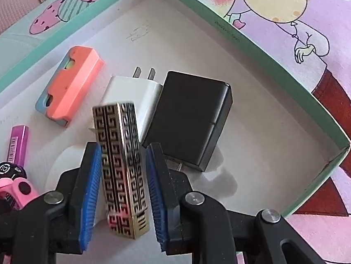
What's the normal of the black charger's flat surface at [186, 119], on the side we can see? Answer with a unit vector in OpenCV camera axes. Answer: x=-0.26, y=-0.23, z=-0.94
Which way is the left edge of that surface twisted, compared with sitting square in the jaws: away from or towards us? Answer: Away
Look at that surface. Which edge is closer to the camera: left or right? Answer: Right
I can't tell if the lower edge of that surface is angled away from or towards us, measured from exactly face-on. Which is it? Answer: Towards
